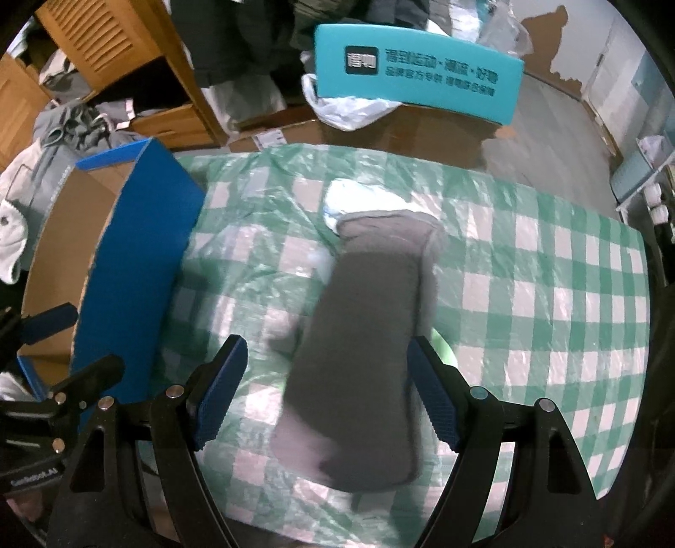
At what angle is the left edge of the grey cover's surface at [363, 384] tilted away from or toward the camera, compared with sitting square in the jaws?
0°

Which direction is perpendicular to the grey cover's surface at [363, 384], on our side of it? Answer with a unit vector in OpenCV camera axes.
[0.05, -0.26, -0.96]

